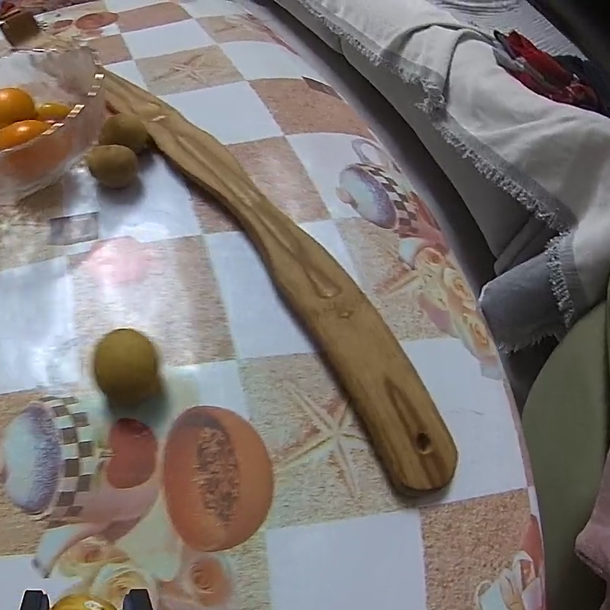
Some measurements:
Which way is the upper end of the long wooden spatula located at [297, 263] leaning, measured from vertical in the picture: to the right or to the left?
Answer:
left
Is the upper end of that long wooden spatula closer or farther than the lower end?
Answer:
farther
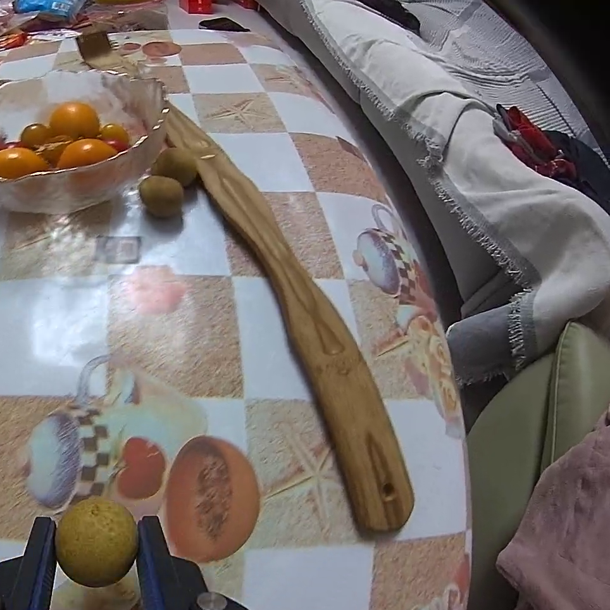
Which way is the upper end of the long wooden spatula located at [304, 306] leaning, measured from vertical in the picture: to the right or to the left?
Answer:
left
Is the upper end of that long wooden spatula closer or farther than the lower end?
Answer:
farther
